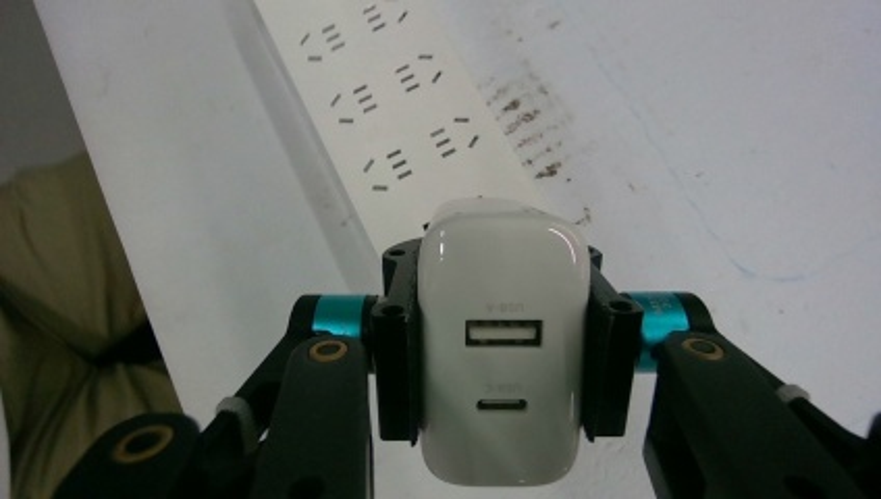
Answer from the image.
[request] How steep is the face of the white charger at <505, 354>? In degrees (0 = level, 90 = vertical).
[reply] 19°
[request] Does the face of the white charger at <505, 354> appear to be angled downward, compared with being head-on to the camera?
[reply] Yes
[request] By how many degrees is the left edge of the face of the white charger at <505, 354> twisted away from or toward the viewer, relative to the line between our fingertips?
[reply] Away from the viewer by 1°
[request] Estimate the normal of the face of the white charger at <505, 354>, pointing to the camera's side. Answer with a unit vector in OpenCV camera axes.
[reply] (0.00, 0.14, -0.99)
